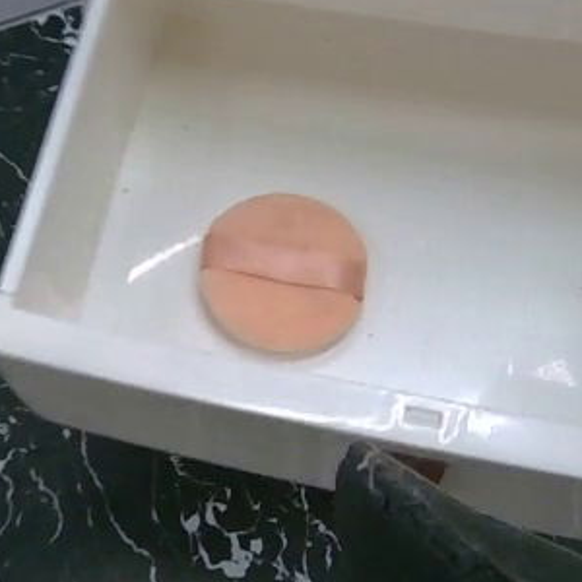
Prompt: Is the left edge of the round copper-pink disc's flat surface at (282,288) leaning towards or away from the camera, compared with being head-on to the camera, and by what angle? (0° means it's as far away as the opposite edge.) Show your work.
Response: Normal (right, down, forward): x=0.11, y=-0.28, z=-0.95
Result: 6° towards the camera

